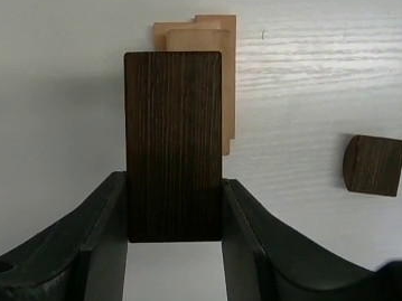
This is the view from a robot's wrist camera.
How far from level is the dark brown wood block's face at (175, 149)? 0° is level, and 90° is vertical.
3°
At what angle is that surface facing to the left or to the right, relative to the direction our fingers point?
0°
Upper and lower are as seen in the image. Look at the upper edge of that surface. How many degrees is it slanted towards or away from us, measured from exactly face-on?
towards by 10°
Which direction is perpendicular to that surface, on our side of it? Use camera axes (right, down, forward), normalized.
[0.05, 0.17, -0.98]
